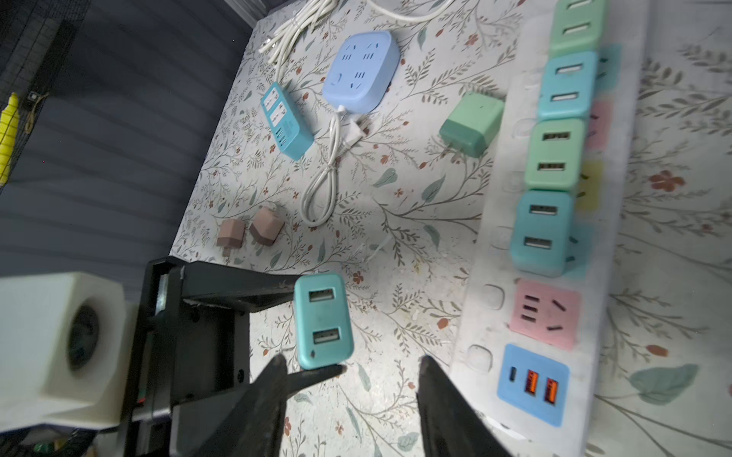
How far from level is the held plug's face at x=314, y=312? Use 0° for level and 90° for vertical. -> 49 degrees
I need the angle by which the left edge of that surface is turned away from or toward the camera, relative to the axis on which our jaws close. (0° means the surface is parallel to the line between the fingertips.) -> 13 degrees toward the camera
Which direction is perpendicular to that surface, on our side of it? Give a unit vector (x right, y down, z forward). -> [0.27, -0.40, -0.87]
